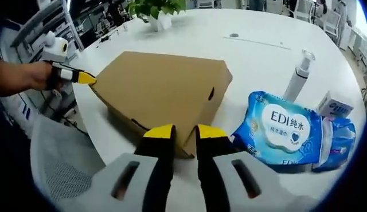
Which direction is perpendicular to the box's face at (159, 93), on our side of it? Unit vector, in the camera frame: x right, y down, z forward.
x=-0.24, y=-0.51, z=-0.82
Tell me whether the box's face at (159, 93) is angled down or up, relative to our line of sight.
Up.
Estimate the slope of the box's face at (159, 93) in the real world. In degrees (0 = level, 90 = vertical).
3 degrees.
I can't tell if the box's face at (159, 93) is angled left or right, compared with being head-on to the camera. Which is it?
Left.
